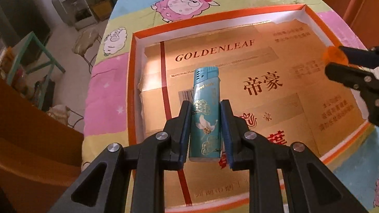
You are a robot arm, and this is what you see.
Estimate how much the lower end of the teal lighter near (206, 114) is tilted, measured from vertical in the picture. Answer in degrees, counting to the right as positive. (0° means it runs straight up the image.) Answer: 0
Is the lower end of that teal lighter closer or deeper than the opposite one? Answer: Closer
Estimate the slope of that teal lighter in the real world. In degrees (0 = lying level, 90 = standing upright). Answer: 3°
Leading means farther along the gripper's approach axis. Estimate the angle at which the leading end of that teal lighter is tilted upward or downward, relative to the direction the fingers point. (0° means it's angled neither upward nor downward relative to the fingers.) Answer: 39° upward
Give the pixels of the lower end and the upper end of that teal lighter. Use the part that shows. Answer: (205, 162) and (206, 66)
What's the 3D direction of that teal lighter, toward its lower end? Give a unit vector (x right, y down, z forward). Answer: (-0.06, 0.94, -0.34)
